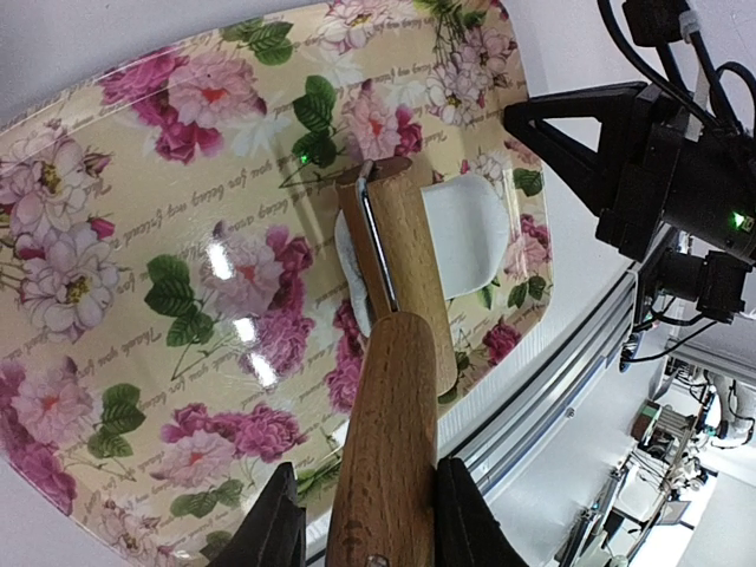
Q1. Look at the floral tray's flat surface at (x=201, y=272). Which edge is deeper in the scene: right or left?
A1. Right.

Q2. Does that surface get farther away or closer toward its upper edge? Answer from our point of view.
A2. Closer.

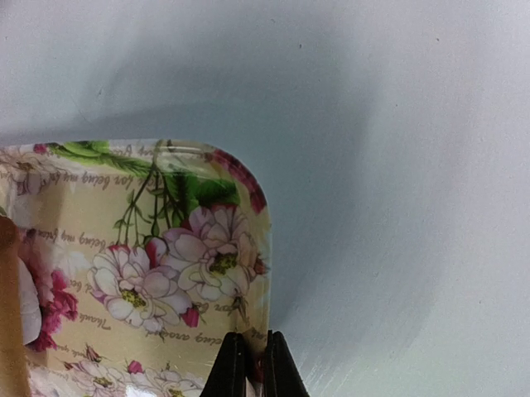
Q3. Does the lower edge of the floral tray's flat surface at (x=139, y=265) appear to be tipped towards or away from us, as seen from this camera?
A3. Away.

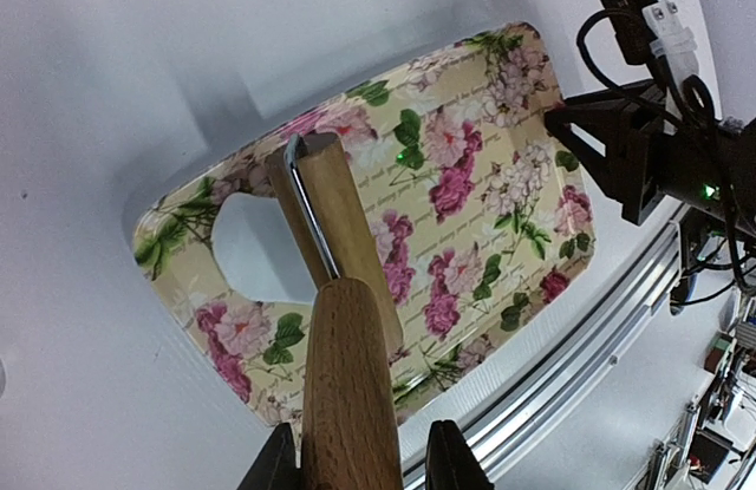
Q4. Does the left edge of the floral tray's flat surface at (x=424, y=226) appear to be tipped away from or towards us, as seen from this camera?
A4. Towards.

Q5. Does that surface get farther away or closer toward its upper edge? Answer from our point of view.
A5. Closer.

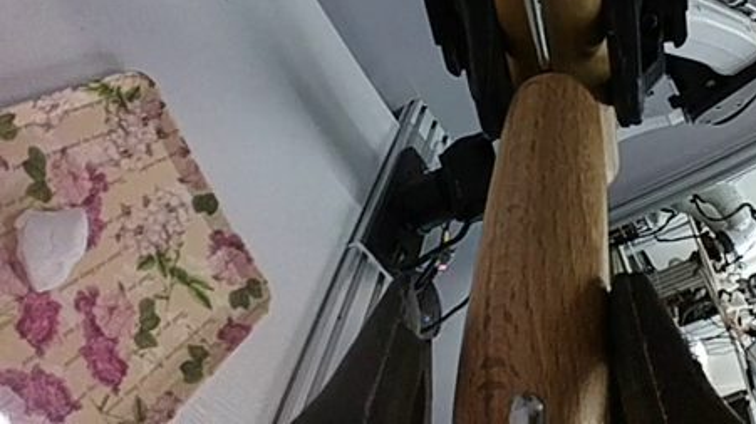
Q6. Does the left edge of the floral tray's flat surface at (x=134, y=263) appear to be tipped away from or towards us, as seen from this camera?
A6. Towards.

